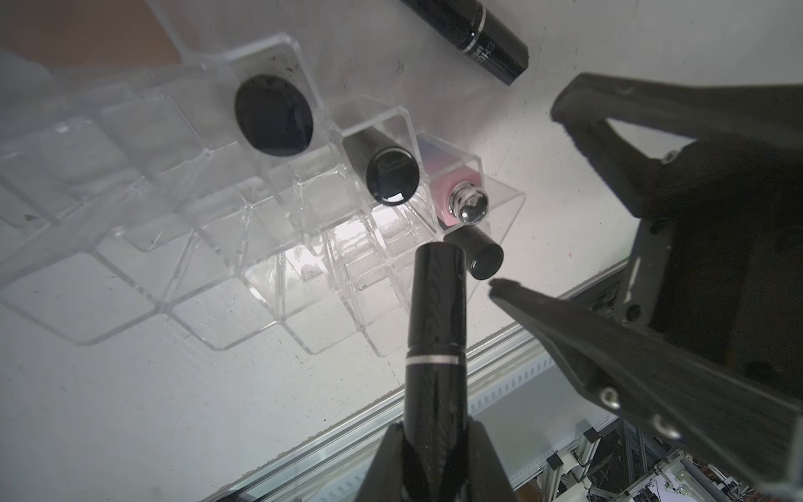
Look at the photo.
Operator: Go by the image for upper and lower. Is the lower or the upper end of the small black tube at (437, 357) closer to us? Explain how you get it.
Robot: Ends: upper (440, 242); lower (433, 501)
Axis, lower to upper (right, down, forward): (0.09, -0.89, 0.45)
Result: Lower.
